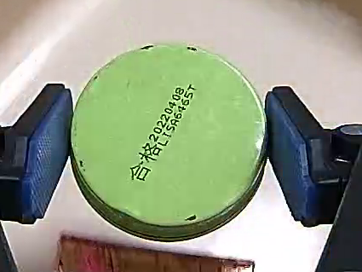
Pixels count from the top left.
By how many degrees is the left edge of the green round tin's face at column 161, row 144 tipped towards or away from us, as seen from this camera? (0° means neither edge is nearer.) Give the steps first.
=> Normal (right, down, forward): [-0.01, -0.41, -0.91]
Result: 3° away
